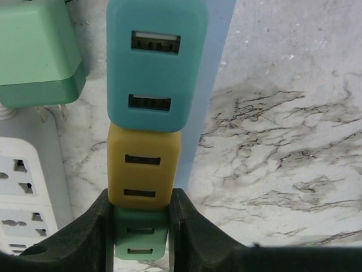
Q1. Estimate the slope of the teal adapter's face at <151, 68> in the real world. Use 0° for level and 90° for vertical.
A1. 1 deg

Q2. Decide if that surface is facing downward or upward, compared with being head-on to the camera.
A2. downward

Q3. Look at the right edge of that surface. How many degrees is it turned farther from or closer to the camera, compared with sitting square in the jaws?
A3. 1 deg closer to the camera

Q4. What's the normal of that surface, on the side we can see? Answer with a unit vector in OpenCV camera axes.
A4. x=0.06, y=0.62, z=-0.78

